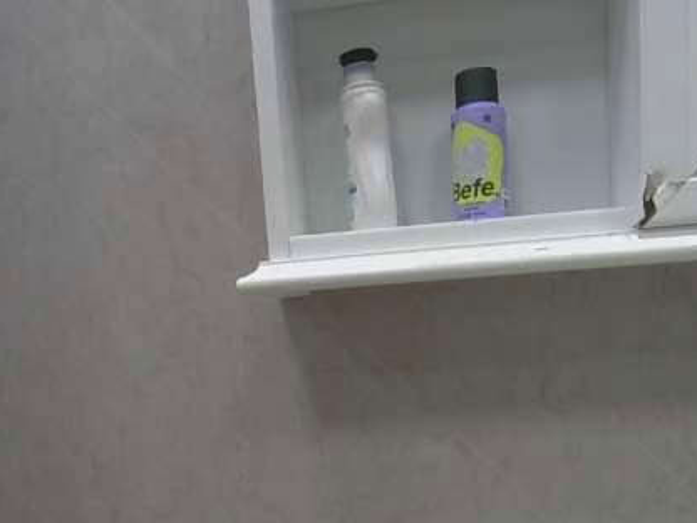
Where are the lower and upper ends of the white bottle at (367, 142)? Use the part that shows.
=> (377, 227) and (357, 48)
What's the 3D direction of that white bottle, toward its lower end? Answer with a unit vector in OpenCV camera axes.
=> [0.11, 0.99, -0.11]
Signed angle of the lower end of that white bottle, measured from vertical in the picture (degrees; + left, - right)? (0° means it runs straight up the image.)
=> -6
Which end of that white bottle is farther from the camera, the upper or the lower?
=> the upper end
